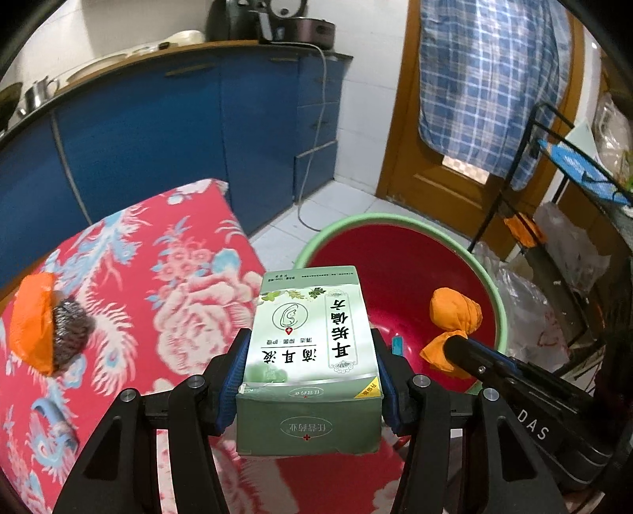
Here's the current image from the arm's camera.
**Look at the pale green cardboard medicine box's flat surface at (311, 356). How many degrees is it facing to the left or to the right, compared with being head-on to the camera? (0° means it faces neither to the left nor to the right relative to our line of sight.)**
Left by 7 deg

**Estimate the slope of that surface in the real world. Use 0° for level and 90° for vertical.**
15 deg

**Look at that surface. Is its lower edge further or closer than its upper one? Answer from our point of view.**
Closer

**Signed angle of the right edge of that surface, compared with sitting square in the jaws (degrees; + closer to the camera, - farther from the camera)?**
6

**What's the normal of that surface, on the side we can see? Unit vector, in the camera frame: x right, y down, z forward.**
(-0.09, -0.83, -0.54)

